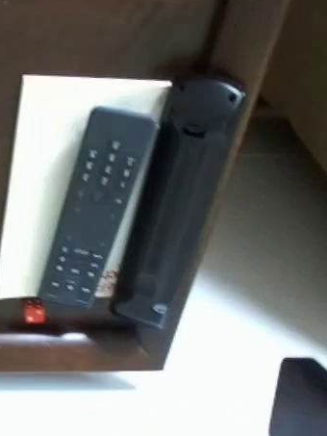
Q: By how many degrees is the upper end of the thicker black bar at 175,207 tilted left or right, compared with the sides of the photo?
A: 17 degrees right
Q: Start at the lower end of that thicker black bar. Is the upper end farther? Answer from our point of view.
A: no
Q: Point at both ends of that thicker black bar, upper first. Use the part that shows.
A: 215,77 and 138,327
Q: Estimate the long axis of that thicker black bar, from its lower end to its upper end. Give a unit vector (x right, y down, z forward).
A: [0.23, -0.84, -0.48]
